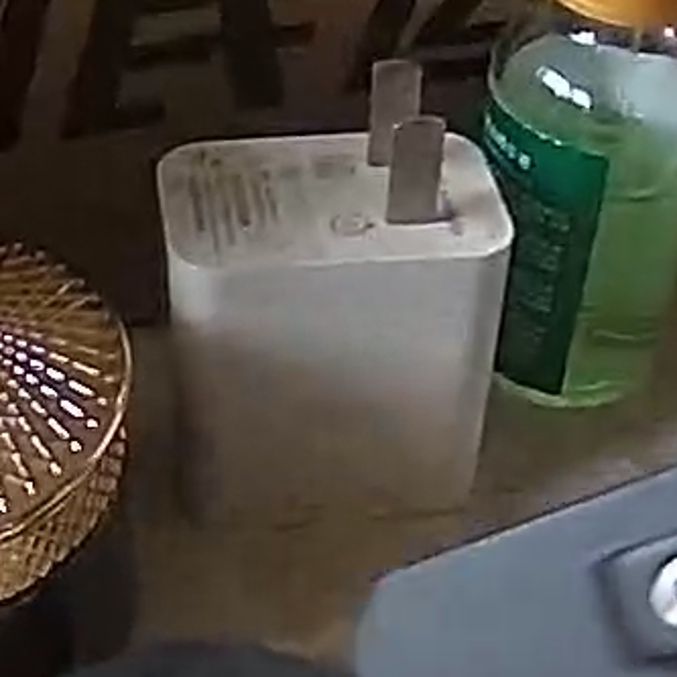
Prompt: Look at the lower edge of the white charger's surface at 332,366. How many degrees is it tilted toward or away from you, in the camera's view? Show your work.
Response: Normal (right, down, forward): (0.15, 0.65, -0.75)
Result: 42 degrees away from me

